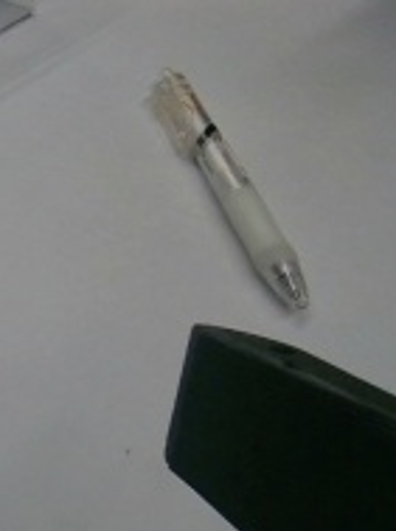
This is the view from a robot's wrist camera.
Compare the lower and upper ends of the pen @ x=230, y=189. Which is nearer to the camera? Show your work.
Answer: Ends: upper x=156, y=76; lower x=306, y=306
Axis, lower to upper (right, down, forward): (-0.32, -0.69, 0.65)
Result: lower
